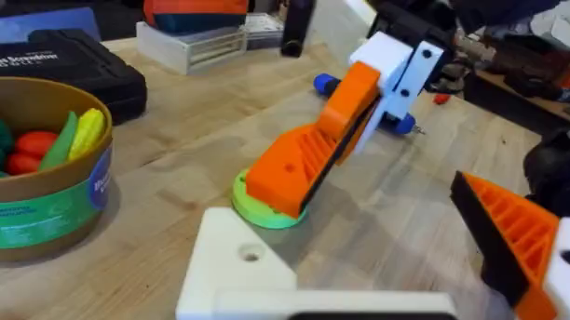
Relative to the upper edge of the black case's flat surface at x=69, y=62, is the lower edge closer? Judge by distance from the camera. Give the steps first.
Normal (right, down, forward): (0.23, -0.78, -0.58)
Result: Yes.
